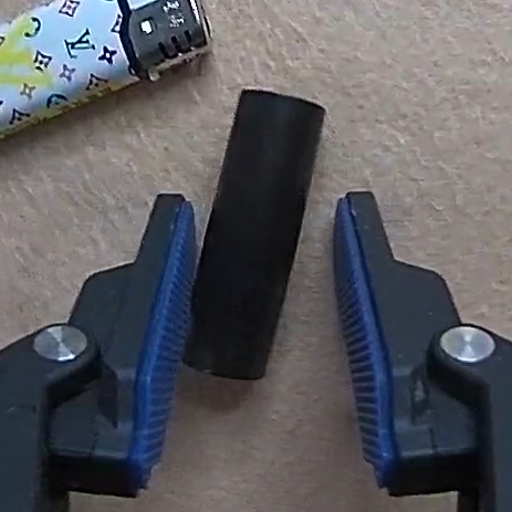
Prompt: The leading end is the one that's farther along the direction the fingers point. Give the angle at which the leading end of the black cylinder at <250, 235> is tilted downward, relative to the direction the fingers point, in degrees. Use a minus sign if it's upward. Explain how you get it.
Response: Ends: upper <279, 93>; lower <220, 377>
Axis, lower to upper (right, down, forward): (0.20, -0.97, -0.09)
Fingers: (0.01, -0.54, 0.84)
Result: -63

